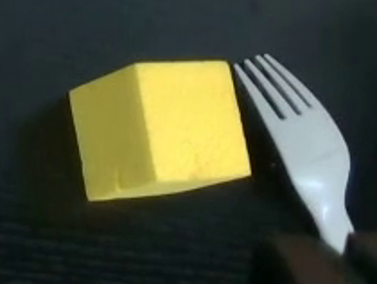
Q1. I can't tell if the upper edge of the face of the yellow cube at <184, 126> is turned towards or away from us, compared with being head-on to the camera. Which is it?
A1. away

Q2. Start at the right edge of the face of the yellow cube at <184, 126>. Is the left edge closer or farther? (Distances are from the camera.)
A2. closer

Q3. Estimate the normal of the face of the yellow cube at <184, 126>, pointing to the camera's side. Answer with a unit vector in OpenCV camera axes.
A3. [0.62, -0.22, -0.75]

